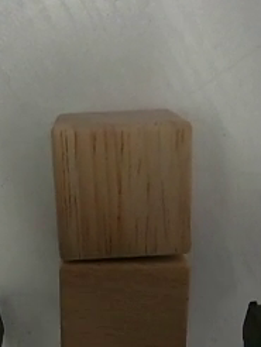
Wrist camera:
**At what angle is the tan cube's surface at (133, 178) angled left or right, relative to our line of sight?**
right by 5°

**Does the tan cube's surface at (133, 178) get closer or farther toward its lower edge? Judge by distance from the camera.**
farther

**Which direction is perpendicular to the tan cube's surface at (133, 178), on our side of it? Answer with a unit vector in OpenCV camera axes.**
(0.08, 0.20, -0.98)

